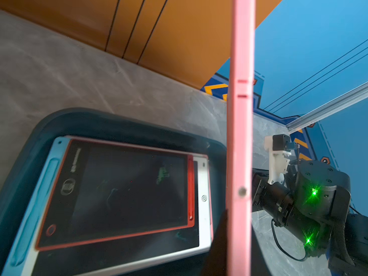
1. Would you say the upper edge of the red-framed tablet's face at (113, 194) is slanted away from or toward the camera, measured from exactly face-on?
Away.
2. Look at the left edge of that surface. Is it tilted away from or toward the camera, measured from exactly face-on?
Toward.
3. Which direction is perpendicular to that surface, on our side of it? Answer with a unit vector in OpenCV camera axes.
x=0.45, y=-0.39, z=-0.80
